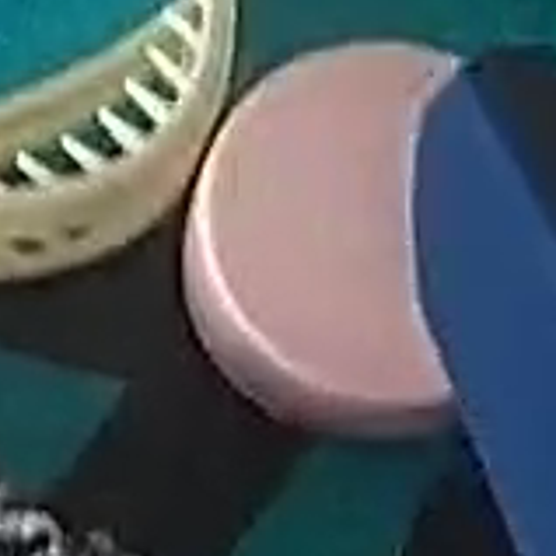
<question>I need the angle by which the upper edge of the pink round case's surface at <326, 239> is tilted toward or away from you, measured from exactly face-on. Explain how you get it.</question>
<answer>Normal (right, down, forward): [0.18, -0.36, -0.92]
Result: away from me by 22°</answer>
